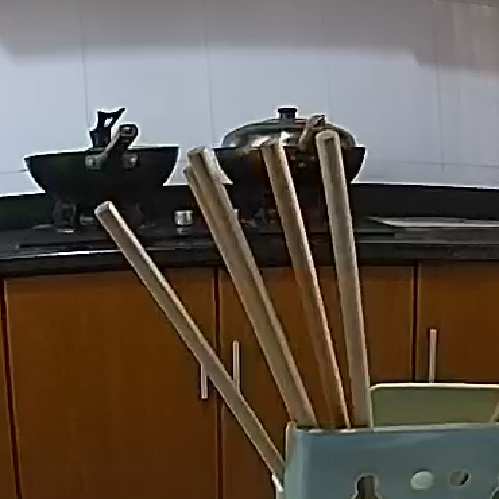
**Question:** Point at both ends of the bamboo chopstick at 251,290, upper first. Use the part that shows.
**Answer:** 190,150 and 308,431

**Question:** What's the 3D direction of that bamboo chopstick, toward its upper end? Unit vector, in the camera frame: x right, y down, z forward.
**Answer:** (-0.35, -0.86, -0.38)

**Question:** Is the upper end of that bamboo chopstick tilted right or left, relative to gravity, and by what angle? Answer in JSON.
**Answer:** {"direction": "left", "degrees": 21}

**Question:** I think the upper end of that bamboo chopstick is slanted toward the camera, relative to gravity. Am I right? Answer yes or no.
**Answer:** Yes.

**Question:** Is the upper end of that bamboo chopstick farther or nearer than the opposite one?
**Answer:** Nearer.

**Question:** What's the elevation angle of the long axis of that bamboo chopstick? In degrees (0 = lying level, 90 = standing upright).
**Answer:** 62 degrees.

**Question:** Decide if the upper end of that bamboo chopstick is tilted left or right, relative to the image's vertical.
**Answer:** Left.

